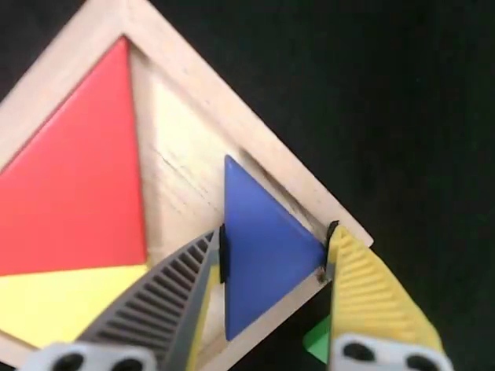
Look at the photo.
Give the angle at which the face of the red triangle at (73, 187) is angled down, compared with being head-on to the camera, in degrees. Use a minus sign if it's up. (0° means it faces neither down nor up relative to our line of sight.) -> 21
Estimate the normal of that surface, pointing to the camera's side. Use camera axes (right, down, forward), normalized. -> (0.22, 0.35, -0.91)
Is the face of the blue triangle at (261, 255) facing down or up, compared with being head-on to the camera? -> Down
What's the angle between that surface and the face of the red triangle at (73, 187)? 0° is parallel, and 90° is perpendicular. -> 11 degrees
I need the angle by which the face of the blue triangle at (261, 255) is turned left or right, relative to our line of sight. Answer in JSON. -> {"direction": "right", "degrees": 4}
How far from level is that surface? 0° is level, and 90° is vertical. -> 12 degrees
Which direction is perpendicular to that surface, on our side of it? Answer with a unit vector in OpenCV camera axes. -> (0.03, 0.34, -0.94)
